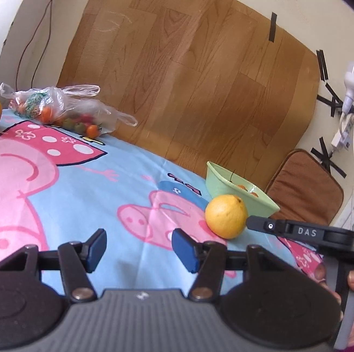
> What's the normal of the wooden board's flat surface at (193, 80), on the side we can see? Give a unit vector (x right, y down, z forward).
x=-0.08, y=0.36, z=-0.93
